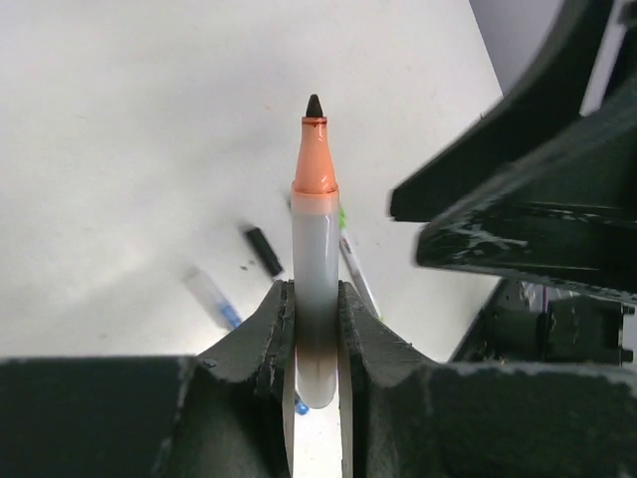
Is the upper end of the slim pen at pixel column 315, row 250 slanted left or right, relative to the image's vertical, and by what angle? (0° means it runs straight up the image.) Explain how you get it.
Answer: Ends: upper column 312, row 95; lower column 318, row 407
Result: 1° left
